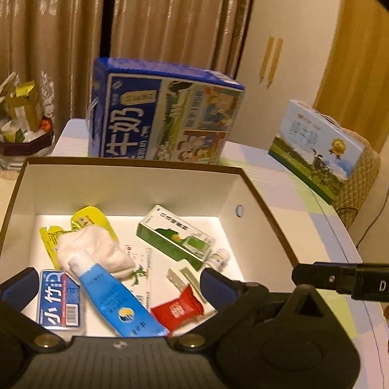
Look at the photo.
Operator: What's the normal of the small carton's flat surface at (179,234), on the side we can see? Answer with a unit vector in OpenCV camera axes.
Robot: x=0.30, y=-0.73, z=-0.61
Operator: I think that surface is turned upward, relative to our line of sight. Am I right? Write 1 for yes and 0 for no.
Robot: 1
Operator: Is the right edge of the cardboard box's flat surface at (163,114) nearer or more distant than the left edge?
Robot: More distant
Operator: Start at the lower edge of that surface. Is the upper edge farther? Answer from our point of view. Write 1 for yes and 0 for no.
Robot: 0
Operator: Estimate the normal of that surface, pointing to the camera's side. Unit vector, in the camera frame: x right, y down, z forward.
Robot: x=0.46, y=0.68, z=-0.58
